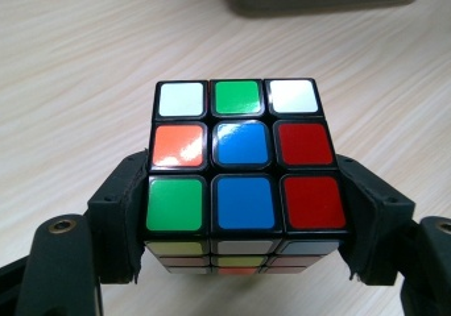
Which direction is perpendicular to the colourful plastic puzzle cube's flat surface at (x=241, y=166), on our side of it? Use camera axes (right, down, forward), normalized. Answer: x=0.02, y=-0.48, z=-0.87
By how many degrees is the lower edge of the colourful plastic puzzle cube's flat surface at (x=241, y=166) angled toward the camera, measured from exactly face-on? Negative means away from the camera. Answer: 27
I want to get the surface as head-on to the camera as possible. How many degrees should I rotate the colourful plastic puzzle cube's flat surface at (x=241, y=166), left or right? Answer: turn it left by 4 degrees
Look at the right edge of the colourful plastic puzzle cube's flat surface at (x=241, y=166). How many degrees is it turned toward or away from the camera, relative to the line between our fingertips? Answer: toward the camera by 1 degree
